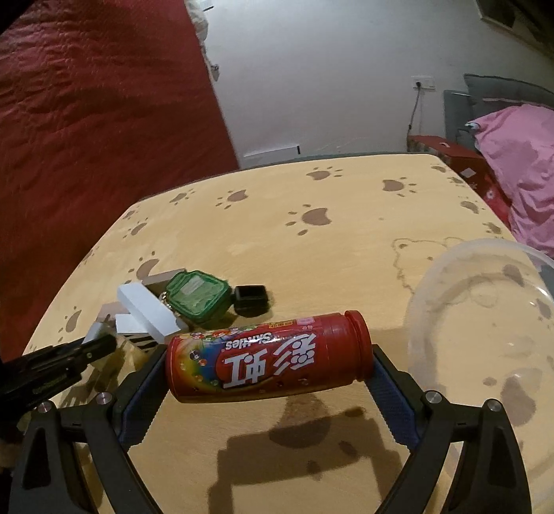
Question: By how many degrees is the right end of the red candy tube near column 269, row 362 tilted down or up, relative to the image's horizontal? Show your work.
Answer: Ends: right column 371, row 341; left column 166, row 373
Result: 9° up.

